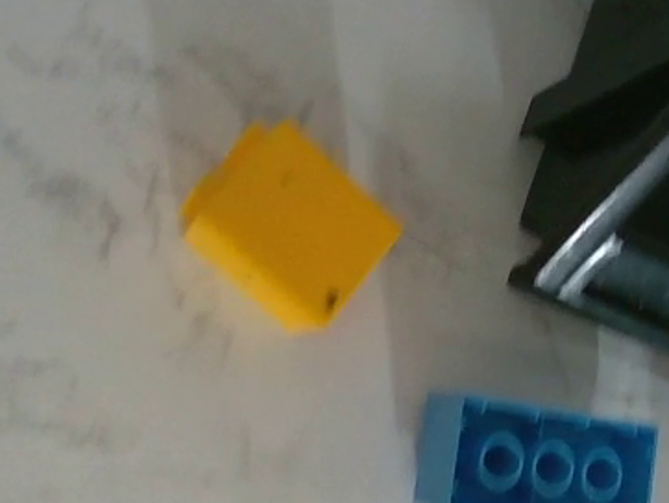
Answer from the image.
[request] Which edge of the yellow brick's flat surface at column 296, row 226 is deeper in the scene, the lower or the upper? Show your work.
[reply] Normal (right, down, forward): x=0.30, y=-0.13, z=-0.94
Result: The upper edge
